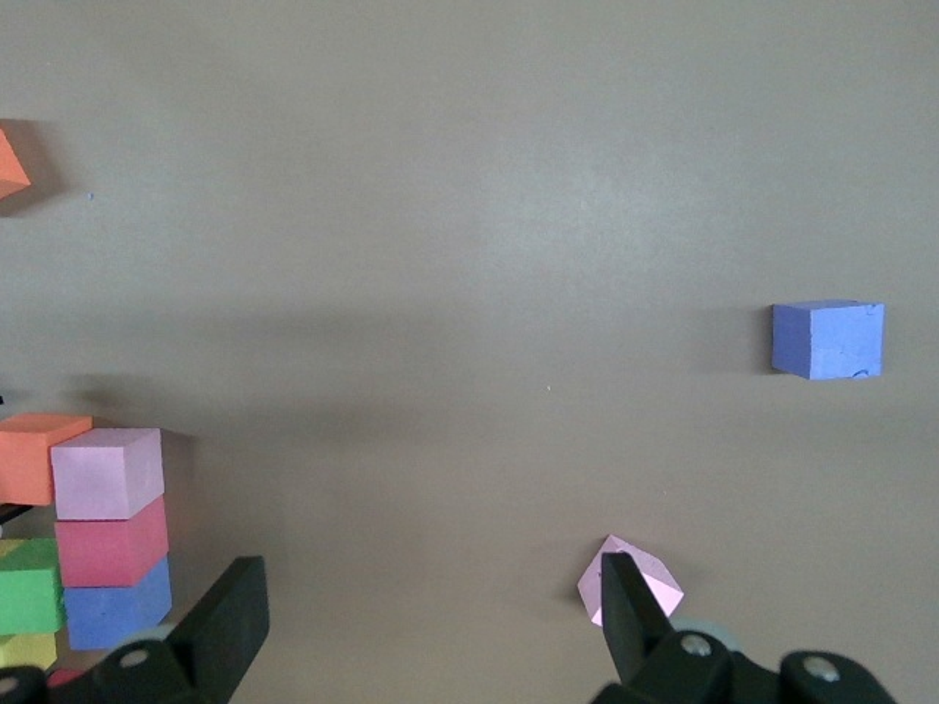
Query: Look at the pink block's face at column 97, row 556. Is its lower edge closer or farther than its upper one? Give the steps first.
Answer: Normal (right, down, forward): [0.02, 0.14, -0.99]
Result: farther
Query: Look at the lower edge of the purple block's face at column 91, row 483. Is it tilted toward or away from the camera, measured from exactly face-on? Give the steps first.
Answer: Normal (right, down, forward): [0.03, 0.14, -0.99]
Result: away
